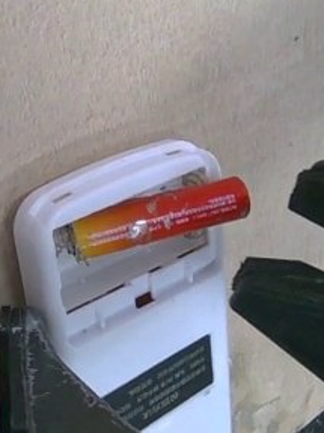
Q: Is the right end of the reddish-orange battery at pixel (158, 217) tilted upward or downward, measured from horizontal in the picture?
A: Upward
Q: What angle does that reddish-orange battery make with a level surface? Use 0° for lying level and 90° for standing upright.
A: 15 degrees
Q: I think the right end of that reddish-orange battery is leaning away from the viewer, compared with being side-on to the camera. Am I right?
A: Yep
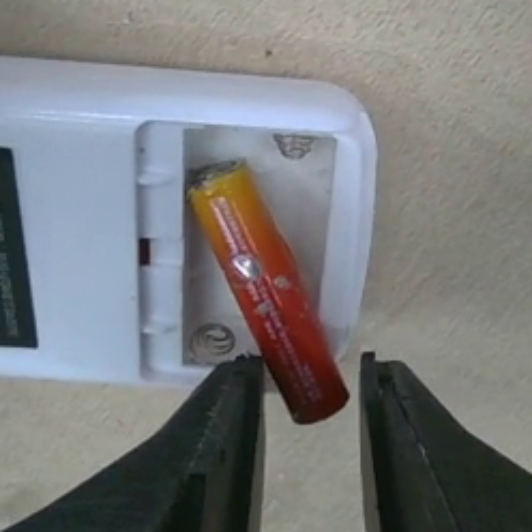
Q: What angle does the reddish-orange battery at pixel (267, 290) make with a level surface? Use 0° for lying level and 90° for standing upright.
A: 13 degrees
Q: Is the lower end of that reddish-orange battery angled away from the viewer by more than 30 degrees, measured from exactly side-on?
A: Nope
